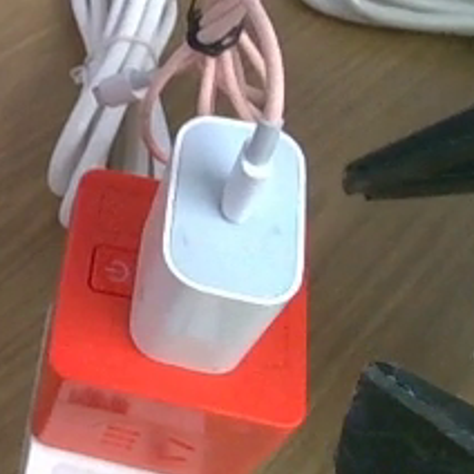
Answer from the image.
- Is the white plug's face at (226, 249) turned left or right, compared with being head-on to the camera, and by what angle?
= right by 18°
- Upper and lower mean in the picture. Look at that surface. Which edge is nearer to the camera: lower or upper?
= the lower edge
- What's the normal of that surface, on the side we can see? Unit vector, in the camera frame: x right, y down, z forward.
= (0.29, -0.45, -0.85)
